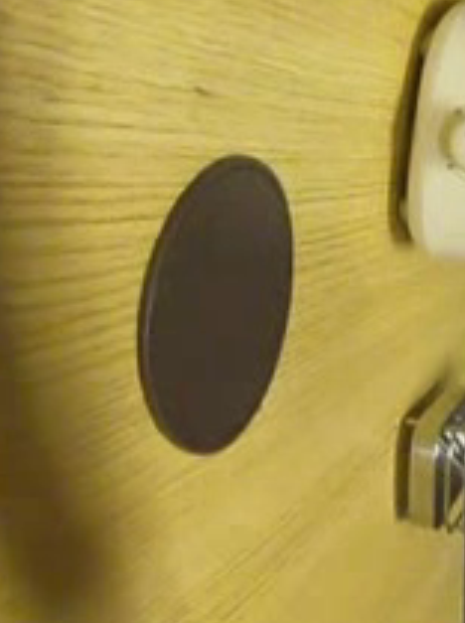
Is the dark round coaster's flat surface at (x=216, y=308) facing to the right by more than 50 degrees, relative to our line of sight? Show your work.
Normal (right, down, forward): (0.88, 0.16, -0.45)
Result: yes
